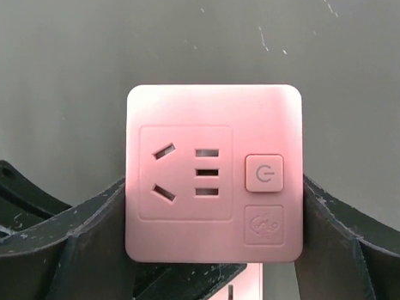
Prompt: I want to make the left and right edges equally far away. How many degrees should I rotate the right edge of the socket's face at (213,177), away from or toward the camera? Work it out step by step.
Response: Normal (right, down, forward): (-0.10, -0.05, -0.99)
Result: Turn it away from the camera by 3°.

